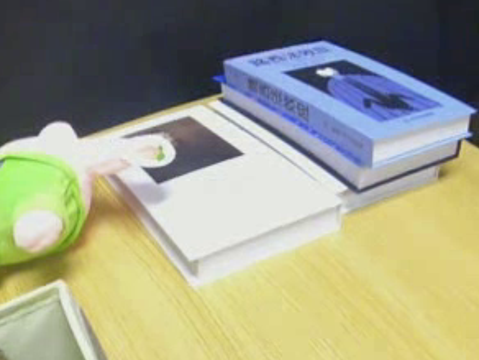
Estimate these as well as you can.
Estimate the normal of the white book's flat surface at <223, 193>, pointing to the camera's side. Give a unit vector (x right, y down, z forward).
(-0.04, -0.83, -0.56)
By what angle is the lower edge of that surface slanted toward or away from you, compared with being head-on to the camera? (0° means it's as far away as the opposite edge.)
toward by 54°
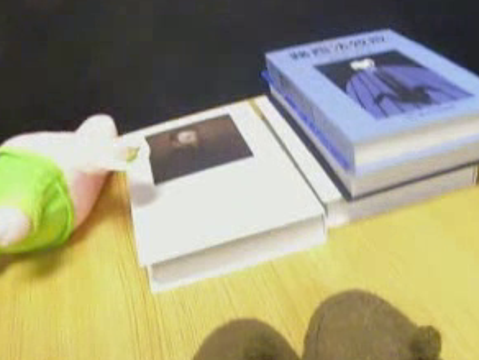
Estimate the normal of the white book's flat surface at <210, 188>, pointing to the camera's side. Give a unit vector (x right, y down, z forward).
(-0.19, -0.82, -0.54)
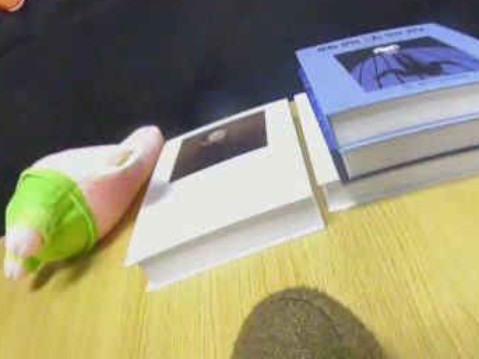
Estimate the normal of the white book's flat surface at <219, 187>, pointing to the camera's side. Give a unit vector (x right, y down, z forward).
(-0.38, -0.81, -0.45)
